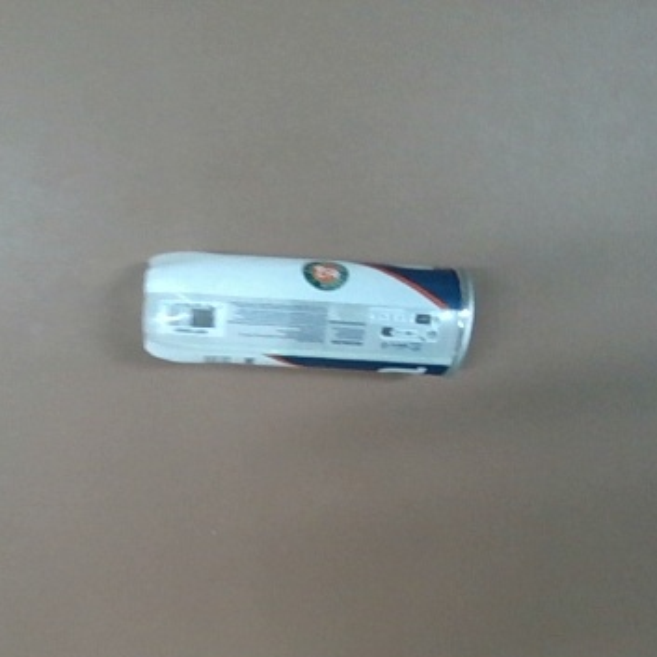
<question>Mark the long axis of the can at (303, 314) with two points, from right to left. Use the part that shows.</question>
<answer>(473, 325) and (143, 304)</answer>
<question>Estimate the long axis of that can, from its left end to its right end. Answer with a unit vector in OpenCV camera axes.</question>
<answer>[0.99, 0.08, 0.14]</answer>
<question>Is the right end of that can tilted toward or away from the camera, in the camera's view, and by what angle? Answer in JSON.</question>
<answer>{"direction": "away", "degrees": 6}</answer>
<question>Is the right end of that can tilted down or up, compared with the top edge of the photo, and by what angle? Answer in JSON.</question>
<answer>{"direction": "down", "degrees": 4}</answer>
